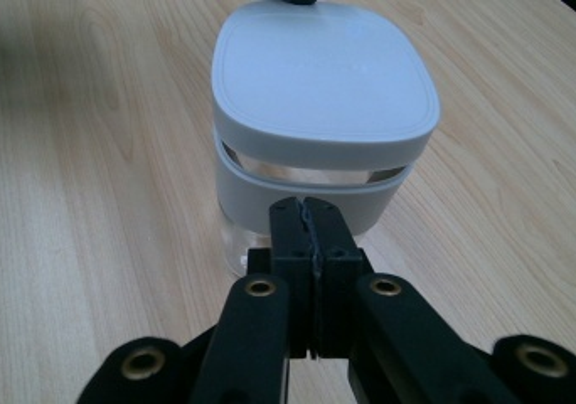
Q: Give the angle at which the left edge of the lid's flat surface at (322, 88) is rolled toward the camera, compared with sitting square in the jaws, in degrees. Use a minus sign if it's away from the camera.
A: 4
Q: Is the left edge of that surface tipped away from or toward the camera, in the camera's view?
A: toward
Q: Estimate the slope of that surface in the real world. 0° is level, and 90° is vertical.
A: 1°
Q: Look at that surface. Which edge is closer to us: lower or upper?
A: lower
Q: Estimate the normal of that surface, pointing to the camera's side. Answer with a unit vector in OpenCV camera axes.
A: (0.12, -0.50, -0.86)
